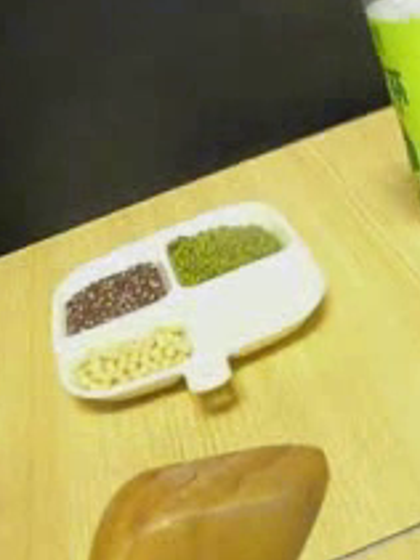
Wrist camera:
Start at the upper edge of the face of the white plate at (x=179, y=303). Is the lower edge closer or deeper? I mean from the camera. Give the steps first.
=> Normal (right, down, forward): (-0.36, -0.78, -0.51)
Result: Closer
